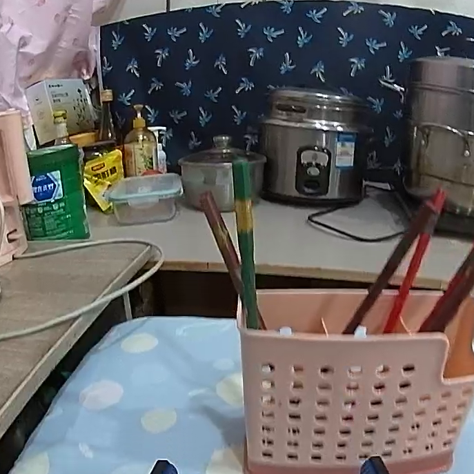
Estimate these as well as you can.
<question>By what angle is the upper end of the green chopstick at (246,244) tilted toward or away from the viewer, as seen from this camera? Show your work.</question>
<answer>Ends: upper (241,160); lower (252,329)
Axis, lower to upper (right, down, forward): (-0.07, -0.89, -0.44)
Result: 29° toward</answer>
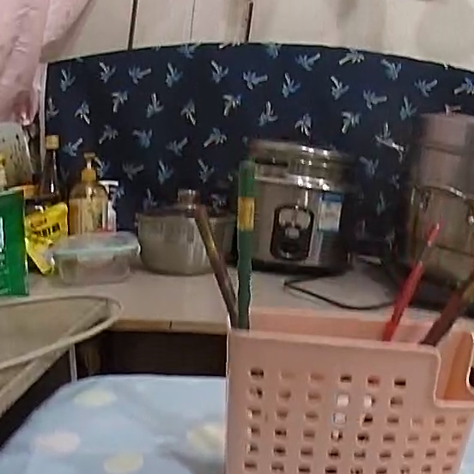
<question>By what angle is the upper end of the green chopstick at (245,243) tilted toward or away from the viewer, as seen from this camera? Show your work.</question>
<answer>Ends: upper (247,160); lower (244,328)
Axis, lower to upper (right, down, forward): (0.00, -0.96, -0.28)
Result: 17° toward</answer>
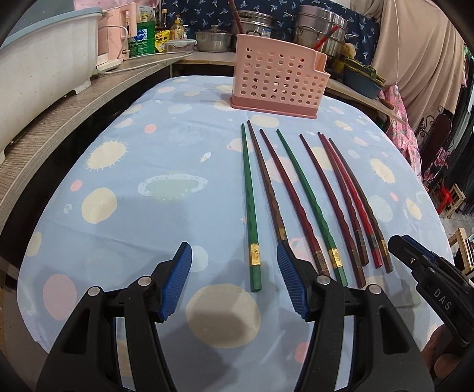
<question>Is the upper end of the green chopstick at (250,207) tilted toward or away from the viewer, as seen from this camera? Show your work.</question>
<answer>Ends: upper (242,123); lower (256,291)
Axis, lower to upper (right, down, forward): (-0.03, -0.76, 0.65)
Result: away</answer>
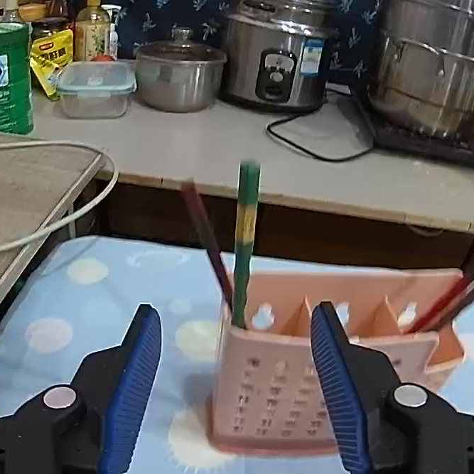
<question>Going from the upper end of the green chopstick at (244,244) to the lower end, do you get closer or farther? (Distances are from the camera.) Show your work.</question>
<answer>Ends: lower (237,328); upper (250,160)
Axis, upper to lower (right, down, forward): (-0.05, 0.75, 0.66)
Result: farther</answer>
